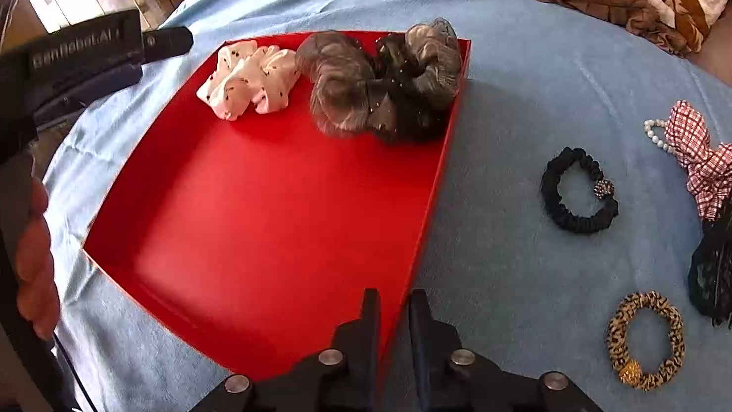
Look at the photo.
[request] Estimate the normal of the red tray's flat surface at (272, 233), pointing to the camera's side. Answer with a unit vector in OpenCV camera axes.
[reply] x=-0.16, y=-0.48, z=-0.86
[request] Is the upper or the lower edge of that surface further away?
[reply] Upper
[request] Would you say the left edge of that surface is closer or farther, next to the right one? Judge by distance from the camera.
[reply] Farther
